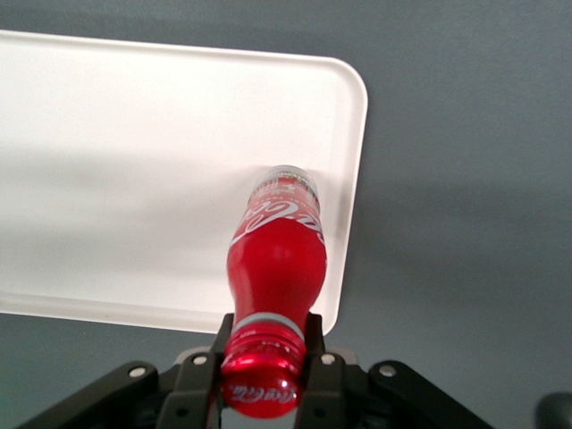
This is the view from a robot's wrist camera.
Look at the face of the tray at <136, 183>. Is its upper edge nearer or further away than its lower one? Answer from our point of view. Nearer.
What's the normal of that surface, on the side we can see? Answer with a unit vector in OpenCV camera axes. x=-0.04, y=0.34, z=-0.94
